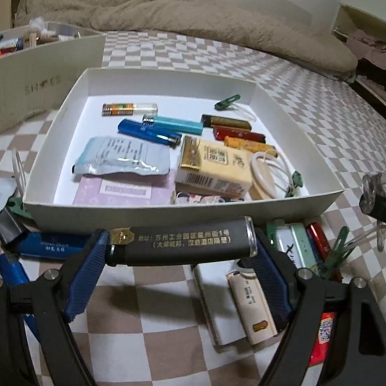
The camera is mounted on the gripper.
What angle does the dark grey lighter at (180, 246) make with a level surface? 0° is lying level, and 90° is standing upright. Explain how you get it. Ends: left (105, 252); right (255, 233)
Axis, right to left (right, down, forward): x=-0.99, y=0.15, z=-0.02
Up: x=0.21, y=-0.61, z=-0.77
Result: 17°
